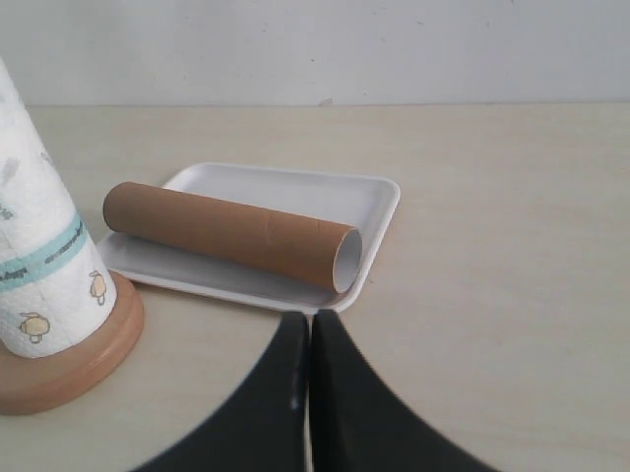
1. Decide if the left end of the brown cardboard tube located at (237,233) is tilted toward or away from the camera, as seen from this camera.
away from the camera
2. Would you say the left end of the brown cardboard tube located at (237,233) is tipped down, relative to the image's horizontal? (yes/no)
no
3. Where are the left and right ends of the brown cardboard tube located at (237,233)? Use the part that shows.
(105,197) and (358,266)
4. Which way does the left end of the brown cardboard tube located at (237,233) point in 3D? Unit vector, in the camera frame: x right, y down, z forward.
[-0.87, -0.22, 0.45]
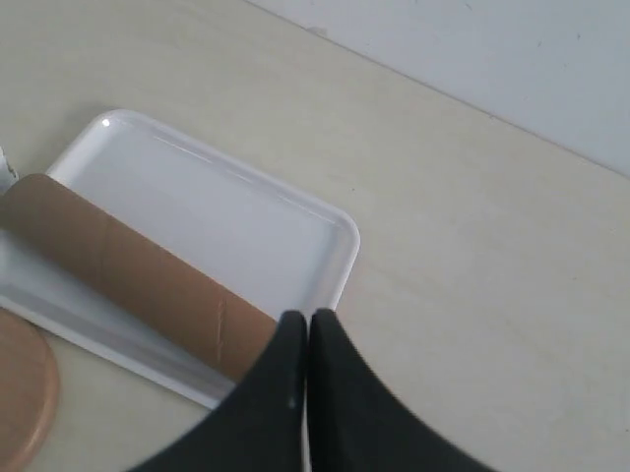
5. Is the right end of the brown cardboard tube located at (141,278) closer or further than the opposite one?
closer
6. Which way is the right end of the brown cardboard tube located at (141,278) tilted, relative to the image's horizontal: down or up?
down
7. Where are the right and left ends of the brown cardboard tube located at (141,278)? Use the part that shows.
(257,357) and (9,188)
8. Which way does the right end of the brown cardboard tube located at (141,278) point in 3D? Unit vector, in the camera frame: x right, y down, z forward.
[0.84, 0.54, -0.07]
